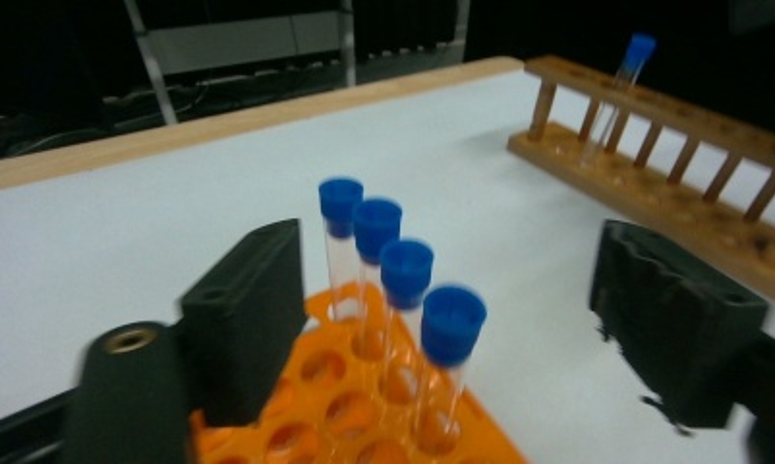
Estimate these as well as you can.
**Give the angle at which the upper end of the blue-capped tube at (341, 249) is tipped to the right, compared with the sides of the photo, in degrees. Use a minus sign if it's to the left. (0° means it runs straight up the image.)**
-5

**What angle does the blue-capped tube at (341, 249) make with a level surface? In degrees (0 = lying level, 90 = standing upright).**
90°

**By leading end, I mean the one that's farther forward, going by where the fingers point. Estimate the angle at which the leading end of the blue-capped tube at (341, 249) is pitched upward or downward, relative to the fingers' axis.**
67° down

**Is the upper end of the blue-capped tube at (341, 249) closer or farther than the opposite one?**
Closer

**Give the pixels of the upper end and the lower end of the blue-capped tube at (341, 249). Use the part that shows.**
(335, 178) and (347, 320)

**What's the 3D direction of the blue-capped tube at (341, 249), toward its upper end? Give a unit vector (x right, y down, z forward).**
x=0.01, y=-0.76, z=-0.65

